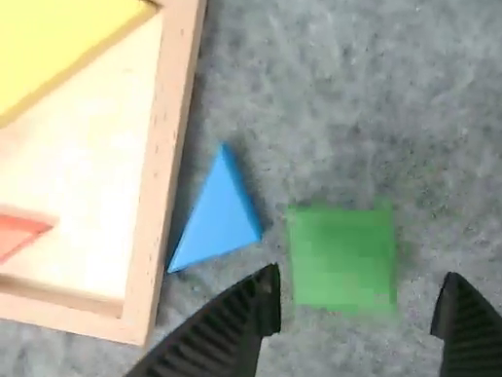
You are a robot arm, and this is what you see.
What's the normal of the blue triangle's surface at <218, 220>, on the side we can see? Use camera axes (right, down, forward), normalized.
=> (-0.14, 0.20, -0.97)
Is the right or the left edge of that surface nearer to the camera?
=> The right edge
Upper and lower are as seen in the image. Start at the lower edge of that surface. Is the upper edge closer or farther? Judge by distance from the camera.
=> Closer
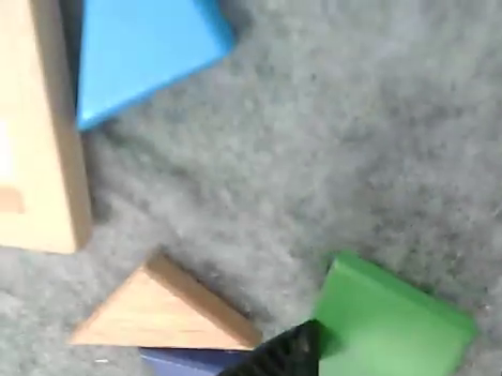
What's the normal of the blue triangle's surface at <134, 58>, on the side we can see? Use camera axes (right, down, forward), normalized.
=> (-0.21, 0.42, -0.88)
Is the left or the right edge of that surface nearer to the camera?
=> The right edge
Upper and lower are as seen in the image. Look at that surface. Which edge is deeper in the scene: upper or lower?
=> The lower edge
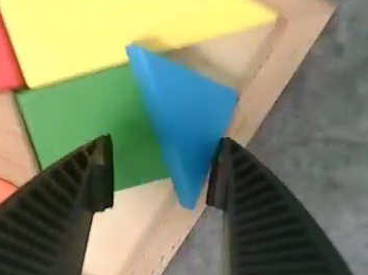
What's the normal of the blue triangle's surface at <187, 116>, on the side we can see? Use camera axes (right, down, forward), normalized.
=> (0.34, 0.18, -0.92)
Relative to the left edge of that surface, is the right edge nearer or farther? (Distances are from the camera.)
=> Farther
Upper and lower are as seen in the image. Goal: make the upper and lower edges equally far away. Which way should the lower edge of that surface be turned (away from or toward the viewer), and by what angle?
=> Turn it toward the viewer by 9°
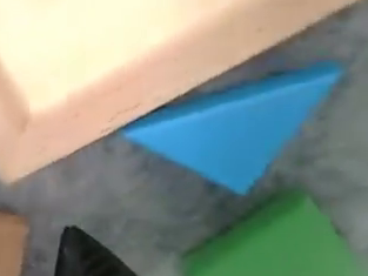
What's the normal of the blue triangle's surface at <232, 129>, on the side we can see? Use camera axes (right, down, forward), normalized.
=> (0.33, 0.34, -0.88)
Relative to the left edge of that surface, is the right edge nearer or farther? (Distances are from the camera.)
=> Farther
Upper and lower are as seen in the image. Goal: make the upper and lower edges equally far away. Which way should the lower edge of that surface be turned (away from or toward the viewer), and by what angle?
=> Turn it toward the viewer by 21°
